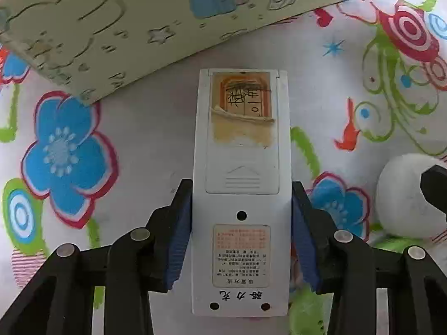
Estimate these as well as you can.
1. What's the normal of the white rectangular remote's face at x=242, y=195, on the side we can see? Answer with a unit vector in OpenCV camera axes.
[-0.06, -0.12, -0.99]
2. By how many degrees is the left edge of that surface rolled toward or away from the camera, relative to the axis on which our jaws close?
1 degree away from the camera.
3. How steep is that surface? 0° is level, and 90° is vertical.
3 degrees.
